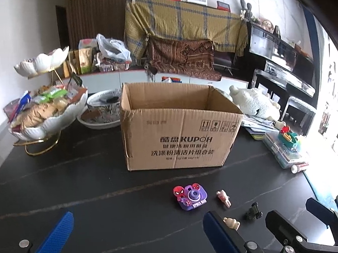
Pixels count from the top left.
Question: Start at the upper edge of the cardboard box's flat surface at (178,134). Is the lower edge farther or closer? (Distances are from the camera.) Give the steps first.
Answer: Normal (right, down, forward): [0.17, 0.57, -0.80]
Result: farther

